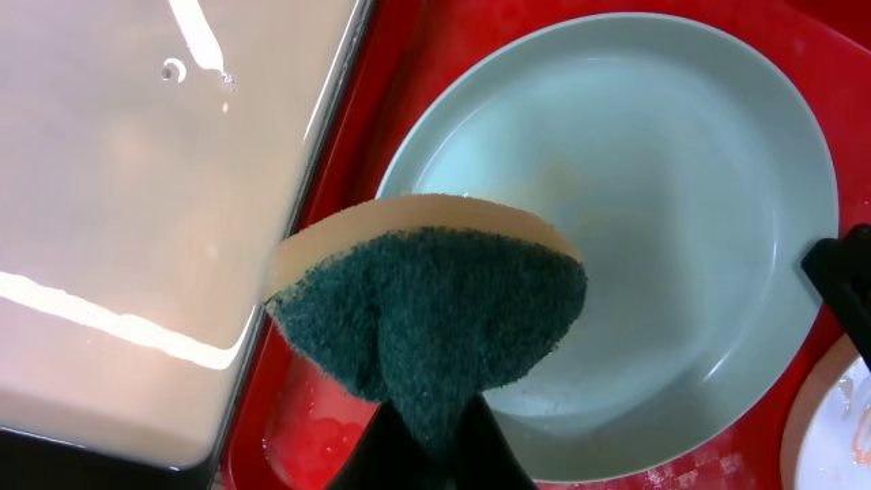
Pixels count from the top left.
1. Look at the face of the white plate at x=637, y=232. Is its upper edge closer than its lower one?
Yes.
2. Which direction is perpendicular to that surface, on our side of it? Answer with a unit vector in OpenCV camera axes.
[0.07, 0.25, -0.97]
